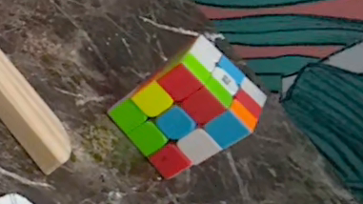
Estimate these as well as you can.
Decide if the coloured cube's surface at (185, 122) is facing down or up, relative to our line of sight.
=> down
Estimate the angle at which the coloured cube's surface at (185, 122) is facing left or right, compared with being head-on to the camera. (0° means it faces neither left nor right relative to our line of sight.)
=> left by 11 degrees
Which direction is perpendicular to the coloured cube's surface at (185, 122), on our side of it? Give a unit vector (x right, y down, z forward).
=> x=-0.19, y=0.22, z=-0.96
